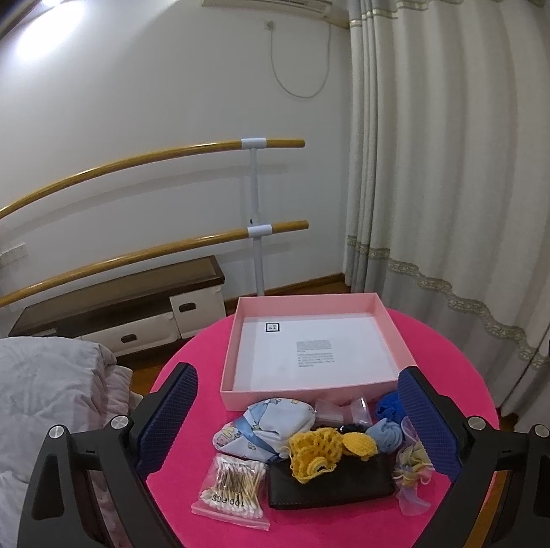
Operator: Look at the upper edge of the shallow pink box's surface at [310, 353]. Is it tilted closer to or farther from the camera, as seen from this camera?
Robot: Farther.
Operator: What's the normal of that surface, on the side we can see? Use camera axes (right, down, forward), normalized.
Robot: (-0.03, -0.90, -0.43)
